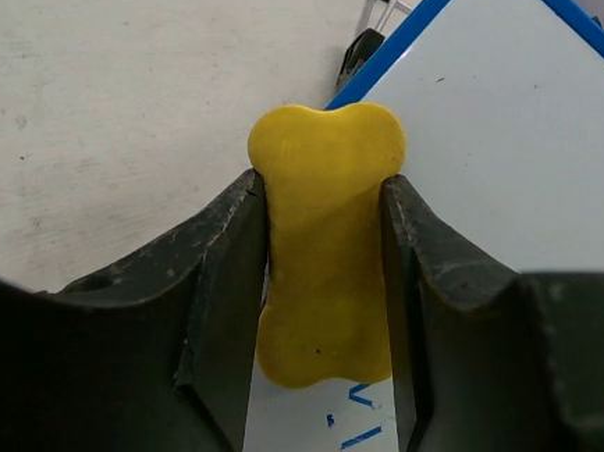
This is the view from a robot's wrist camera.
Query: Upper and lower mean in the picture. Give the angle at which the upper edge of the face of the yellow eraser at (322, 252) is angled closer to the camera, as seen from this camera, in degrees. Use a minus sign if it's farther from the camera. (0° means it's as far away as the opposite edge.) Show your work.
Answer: Normal (right, down, forward): x=-0.02, y=0.23, z=-0.97
Result: 16
